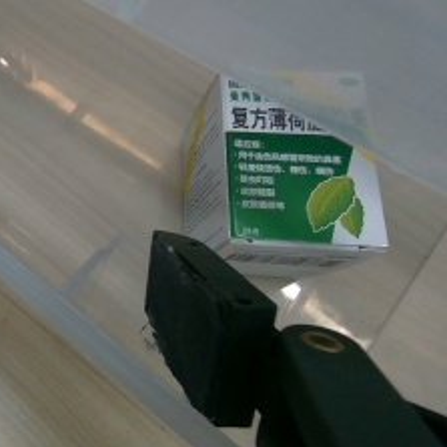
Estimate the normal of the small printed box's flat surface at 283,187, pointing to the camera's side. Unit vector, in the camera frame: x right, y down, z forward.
x=0.33, y=-0.32, z=-0.89

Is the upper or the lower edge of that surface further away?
upper

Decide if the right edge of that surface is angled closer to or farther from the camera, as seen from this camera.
farther

